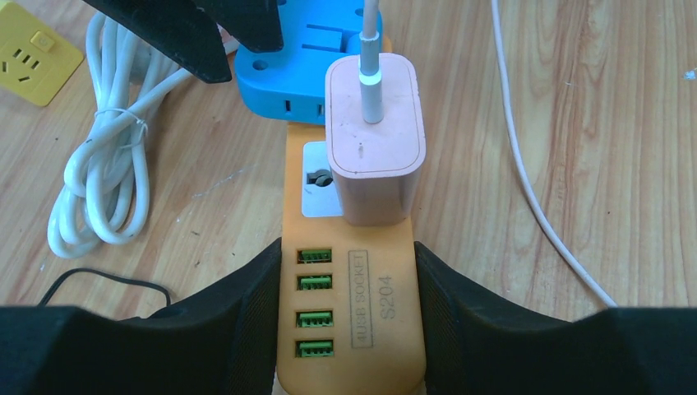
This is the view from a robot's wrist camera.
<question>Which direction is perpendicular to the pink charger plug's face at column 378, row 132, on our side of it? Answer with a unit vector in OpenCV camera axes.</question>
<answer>[-0.06, -0.36, -0.93]</answer>
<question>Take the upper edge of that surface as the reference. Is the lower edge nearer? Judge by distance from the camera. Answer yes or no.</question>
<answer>yes</answer>
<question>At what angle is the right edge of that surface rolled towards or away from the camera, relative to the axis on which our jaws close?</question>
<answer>towards by 3 degrees</answer>
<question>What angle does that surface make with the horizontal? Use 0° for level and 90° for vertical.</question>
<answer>15 degrees</answer>
